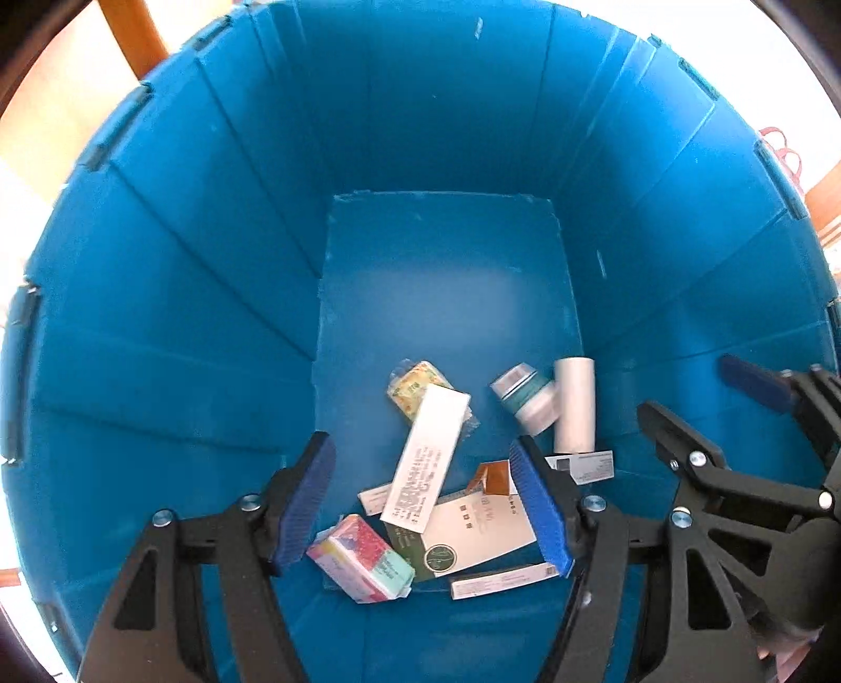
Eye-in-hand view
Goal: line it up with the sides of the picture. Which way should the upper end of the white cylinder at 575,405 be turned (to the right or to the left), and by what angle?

turn it 2 degrees to the right

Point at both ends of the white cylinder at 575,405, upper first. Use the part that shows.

573,357 and 576,452

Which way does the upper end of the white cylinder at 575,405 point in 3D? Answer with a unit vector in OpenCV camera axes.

x=0.01, y=-0.97, z=0.23

